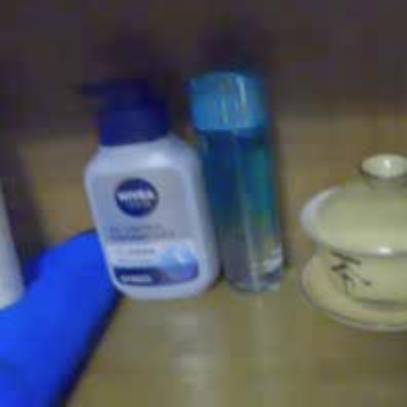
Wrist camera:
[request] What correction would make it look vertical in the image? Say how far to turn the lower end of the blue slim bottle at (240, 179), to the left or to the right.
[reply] turn it to the left by 9°
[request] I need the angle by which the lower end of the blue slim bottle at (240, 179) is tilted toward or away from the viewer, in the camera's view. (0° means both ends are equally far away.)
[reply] away from the viewer by 27°
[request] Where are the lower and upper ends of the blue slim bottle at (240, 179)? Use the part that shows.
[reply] (258, 292) and (223, 67)
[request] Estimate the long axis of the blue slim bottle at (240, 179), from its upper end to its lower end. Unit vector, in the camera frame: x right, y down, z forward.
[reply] (0.15, 0.87, 0.47)
